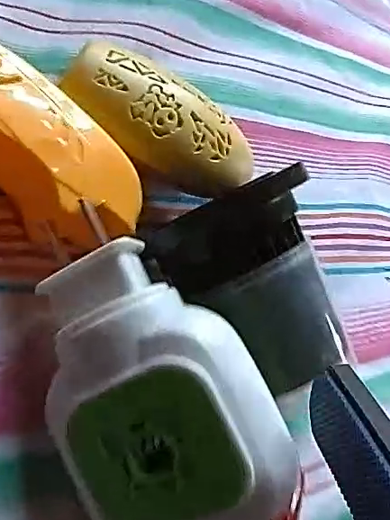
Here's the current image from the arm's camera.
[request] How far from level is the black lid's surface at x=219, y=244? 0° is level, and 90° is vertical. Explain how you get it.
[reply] Normal (right, down, forward): (0.21, 0.08, -0.98)
Up: (0.55, -0.35, -0.76)
Result: 34°.
